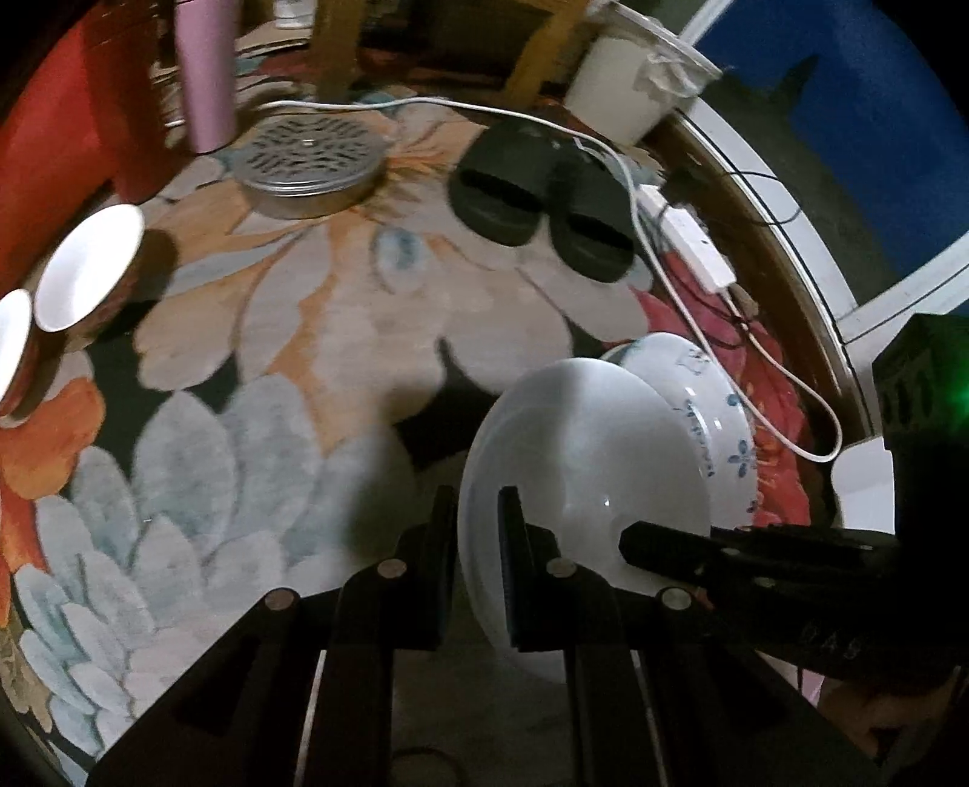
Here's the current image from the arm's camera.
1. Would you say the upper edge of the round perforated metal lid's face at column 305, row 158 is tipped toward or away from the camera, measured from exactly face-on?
Away from the camera.
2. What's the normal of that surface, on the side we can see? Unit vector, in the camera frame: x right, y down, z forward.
(0.33, -0.37, -0.87)
